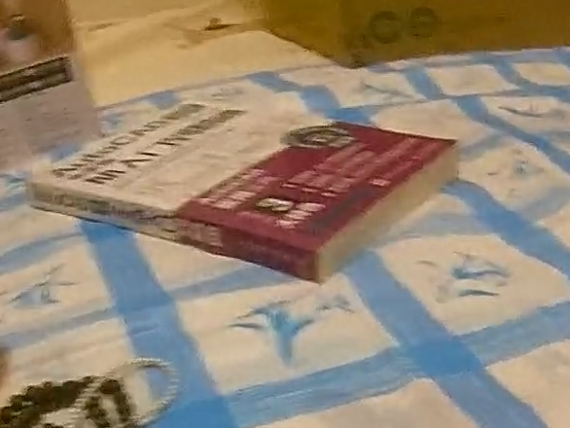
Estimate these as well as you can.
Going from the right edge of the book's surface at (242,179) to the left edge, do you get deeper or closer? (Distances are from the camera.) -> deeper
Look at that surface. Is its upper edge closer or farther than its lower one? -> farther
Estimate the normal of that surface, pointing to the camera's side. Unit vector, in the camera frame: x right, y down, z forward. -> (-0.09, -0.89, -0.44)
